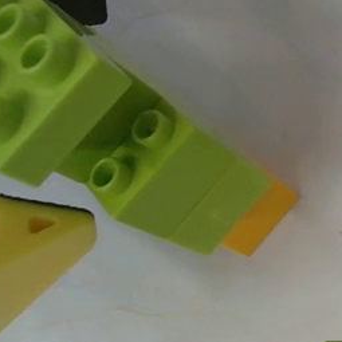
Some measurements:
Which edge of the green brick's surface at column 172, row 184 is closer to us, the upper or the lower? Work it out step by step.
Normal (right, down, forward): x=0.50, y=0.45, z=-0.74
Result: Upper.
